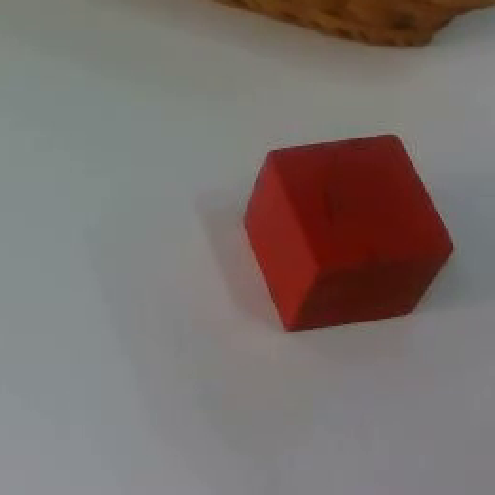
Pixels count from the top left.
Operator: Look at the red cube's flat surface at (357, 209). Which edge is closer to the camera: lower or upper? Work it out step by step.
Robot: Normal (right, down, forward): x=0.20, y=-0.52, z=-0.83
Result: lower
